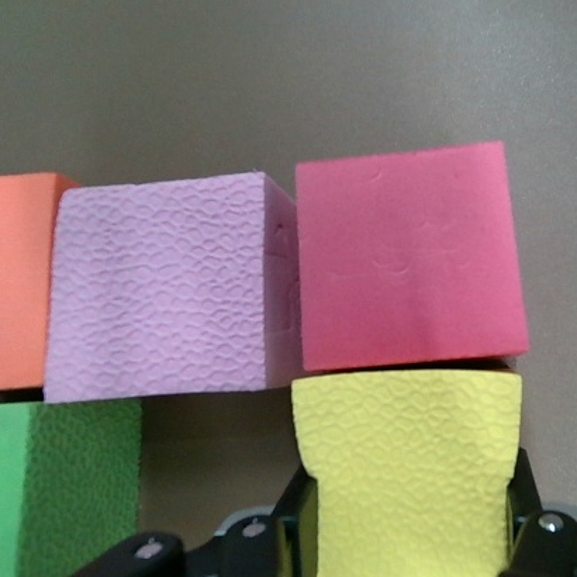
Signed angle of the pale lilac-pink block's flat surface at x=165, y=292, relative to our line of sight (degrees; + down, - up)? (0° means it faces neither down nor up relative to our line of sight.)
-10

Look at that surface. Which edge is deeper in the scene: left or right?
The left edge.

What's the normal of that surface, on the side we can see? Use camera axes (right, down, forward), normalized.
x=-0.33, y=-0.15, z=-0.93

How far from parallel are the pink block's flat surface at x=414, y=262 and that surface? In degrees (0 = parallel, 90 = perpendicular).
1°.

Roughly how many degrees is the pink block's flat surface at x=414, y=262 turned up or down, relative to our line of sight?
Up by 12°.

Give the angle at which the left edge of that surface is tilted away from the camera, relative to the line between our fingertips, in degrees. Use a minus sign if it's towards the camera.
3

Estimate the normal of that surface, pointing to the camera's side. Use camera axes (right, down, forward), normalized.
x=-0.33, y=-0.17, z=-0.93

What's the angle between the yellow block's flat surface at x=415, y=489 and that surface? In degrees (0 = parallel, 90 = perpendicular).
7°.

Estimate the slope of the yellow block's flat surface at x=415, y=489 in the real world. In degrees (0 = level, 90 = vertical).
6°.

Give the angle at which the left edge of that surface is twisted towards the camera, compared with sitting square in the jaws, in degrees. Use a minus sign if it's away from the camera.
-1

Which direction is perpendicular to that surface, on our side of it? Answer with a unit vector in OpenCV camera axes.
x=-0.31, y=-0.06, z=-0.95

